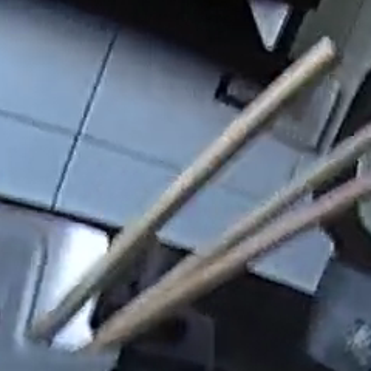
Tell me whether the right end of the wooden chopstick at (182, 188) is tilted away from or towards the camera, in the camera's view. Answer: towards
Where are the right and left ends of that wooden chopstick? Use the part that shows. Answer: (335, 45) and (37, 342)
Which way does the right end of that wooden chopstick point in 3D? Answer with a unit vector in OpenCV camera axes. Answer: (0.67, -0.72, -0.17)
